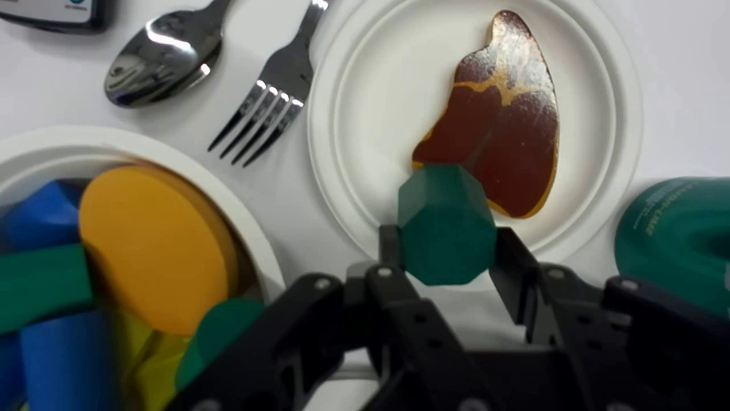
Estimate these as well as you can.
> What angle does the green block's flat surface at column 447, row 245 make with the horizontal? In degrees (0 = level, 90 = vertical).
13 degrees
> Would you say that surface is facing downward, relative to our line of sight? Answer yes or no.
yes
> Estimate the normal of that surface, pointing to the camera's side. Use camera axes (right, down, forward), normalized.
(-0.04, 0.31, -0.95)
